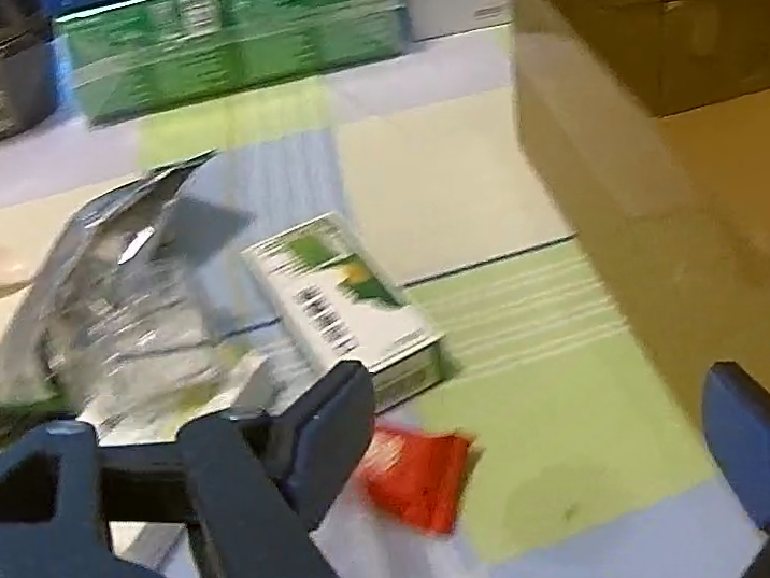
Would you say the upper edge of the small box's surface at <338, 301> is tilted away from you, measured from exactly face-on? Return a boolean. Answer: true
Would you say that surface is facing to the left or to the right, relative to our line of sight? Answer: left
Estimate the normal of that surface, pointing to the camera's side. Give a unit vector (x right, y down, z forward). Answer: x=-0.12, y=-0.70, z=-0.70
